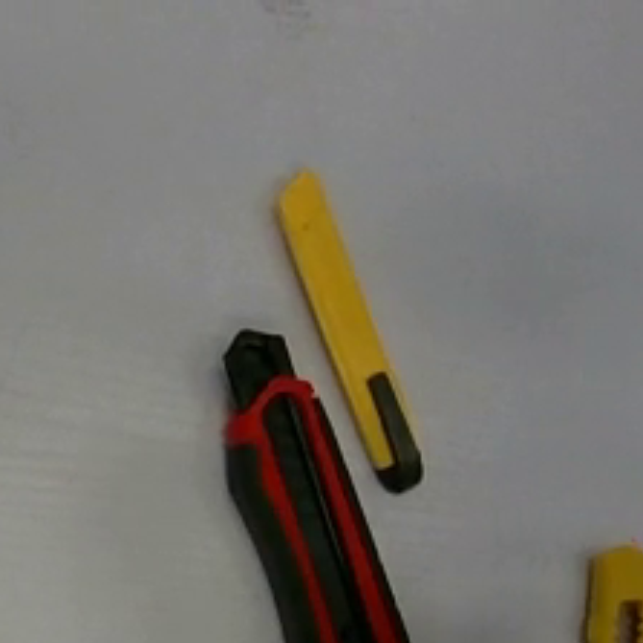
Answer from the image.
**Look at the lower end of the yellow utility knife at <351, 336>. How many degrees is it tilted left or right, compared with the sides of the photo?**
right by 20 degrees

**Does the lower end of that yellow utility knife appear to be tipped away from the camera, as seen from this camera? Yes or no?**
yes

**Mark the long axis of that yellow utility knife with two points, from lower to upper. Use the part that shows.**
<407, 490> and <292, 177>

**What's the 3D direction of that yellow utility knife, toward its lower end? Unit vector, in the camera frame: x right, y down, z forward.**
[0.38, 0.92, 0.12]

